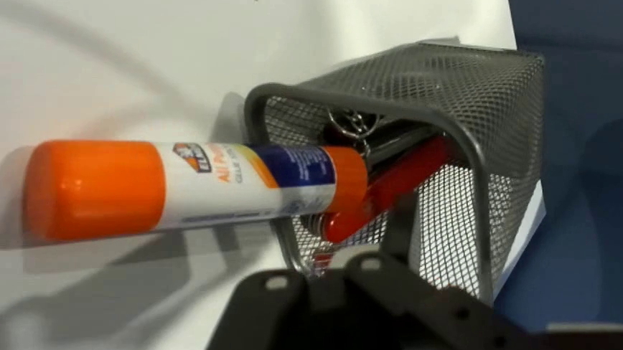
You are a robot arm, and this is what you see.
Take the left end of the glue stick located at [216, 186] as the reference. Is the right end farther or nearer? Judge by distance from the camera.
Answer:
farther
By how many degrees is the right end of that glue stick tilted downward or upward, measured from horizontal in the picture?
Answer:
1° up
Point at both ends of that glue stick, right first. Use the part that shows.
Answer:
[367, 183] and [24, 190]
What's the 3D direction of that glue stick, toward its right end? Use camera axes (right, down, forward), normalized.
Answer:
x=0.76, y=0.00, z=0.65
